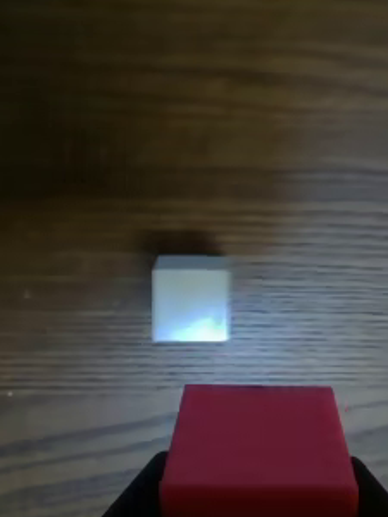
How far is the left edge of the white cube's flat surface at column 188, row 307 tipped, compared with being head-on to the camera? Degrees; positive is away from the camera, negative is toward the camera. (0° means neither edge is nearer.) 1
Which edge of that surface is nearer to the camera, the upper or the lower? the upper edge
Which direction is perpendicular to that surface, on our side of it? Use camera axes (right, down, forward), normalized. (-0.01, 0.21, -0.98)
